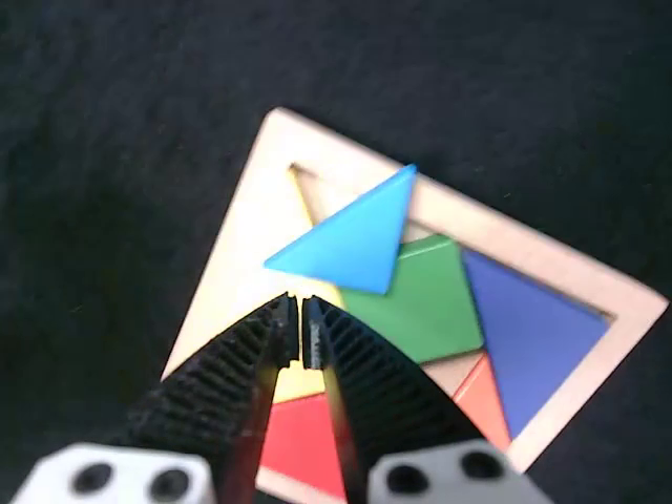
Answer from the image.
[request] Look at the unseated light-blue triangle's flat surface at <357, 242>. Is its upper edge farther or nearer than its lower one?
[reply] Nearer.
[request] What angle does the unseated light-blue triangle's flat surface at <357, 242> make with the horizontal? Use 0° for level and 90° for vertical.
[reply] 2°.
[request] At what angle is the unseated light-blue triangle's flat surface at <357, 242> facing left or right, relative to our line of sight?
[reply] 3° left.
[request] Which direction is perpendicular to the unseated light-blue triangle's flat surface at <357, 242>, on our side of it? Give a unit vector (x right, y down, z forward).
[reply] x=-0.08, y=0.34, z=-0.94
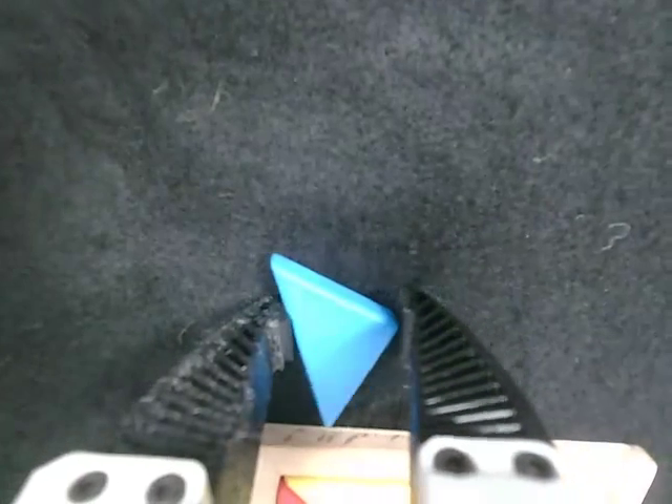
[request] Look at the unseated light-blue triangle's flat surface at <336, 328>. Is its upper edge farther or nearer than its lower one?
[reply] Nearer.
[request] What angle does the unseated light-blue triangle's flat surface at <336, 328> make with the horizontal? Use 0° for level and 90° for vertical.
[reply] 10°.
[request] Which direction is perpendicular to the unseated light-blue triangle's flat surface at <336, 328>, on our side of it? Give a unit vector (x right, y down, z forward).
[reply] x=0.10, y=0.23, z=-0.97
